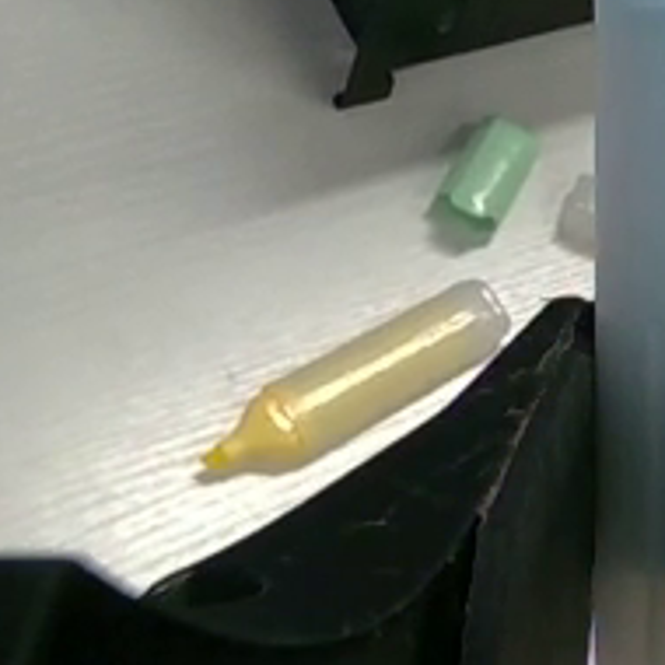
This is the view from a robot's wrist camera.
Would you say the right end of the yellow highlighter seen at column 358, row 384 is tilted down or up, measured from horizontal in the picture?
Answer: up
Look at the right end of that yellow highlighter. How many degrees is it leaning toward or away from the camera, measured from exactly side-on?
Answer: 22 deg away from the camera
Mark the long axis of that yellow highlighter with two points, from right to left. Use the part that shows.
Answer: column 501, row 304 and column 206, row 470
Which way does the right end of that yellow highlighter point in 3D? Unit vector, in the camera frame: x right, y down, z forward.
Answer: [0.82, -0.44, 0.36]
